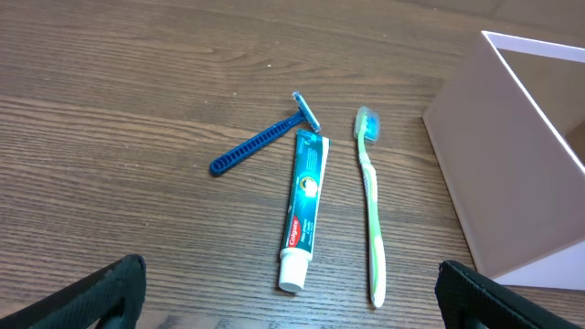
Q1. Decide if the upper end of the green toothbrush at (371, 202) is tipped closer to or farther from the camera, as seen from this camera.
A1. Farther.

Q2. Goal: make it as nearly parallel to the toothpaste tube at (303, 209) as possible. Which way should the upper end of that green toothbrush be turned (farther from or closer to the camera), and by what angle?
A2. Turn it farther from the camera by 4 degrees.

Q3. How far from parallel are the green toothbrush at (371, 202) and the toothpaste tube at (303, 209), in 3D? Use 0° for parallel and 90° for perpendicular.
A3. 5 degrees.

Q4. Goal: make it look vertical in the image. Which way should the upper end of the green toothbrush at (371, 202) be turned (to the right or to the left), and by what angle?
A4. Turn it right by 6 degrees.

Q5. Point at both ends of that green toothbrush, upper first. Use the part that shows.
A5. (362, 106) and (382, 307)

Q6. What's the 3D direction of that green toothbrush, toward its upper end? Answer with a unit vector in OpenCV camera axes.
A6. [0.08, -0.78, 0.62]

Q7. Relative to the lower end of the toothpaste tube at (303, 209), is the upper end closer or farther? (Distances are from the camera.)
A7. Farther.

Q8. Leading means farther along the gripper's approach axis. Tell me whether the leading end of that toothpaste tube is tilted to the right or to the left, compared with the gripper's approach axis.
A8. Right.

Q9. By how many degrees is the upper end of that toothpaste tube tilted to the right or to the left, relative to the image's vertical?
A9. Right by 9 degrees.

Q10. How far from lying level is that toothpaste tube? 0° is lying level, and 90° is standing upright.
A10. 3 degrees.

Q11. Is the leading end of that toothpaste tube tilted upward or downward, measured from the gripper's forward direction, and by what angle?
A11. Up by 22 degrees.

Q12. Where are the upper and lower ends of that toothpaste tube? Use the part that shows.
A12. (315, 131) and (290, 291)

